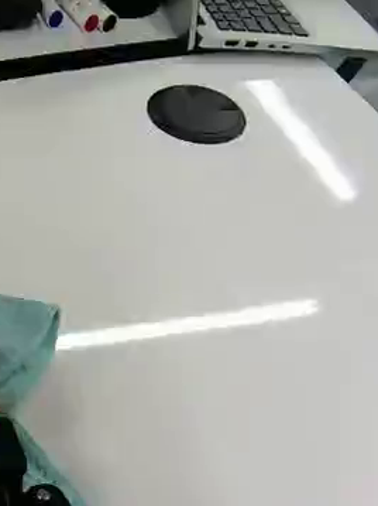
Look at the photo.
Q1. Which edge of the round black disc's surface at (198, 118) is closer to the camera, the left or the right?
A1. left

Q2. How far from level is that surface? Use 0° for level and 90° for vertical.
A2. 1 deg

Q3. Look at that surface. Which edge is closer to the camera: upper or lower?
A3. lower

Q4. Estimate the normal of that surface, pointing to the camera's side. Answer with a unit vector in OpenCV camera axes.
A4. x=0.44, y=-0.60, z=-0.67

